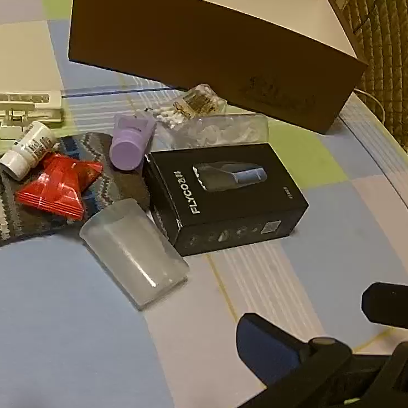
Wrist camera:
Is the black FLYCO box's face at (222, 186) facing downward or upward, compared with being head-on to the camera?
Up
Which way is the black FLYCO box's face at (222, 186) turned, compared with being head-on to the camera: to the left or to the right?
Right
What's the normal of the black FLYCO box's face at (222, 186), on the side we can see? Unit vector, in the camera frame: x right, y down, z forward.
[0.30, -0.62, -0.73]
